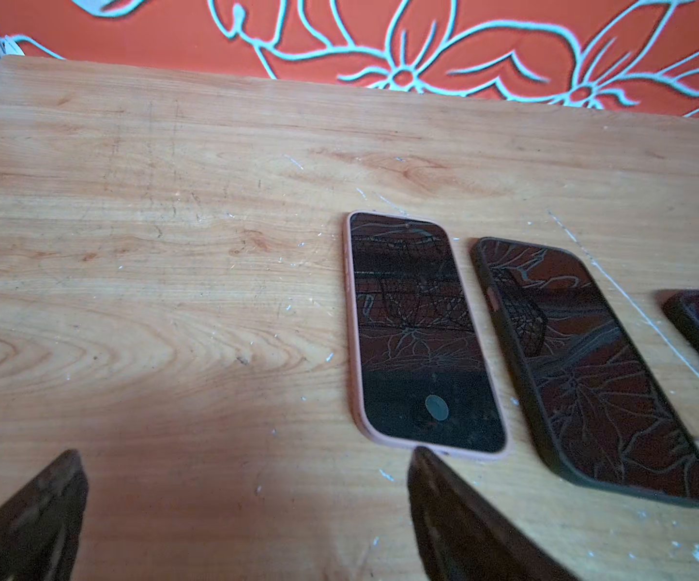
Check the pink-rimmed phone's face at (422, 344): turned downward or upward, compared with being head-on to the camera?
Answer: up
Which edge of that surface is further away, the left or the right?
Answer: right
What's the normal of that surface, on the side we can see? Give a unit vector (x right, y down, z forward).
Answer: [0.31, -0.57, -0.76]
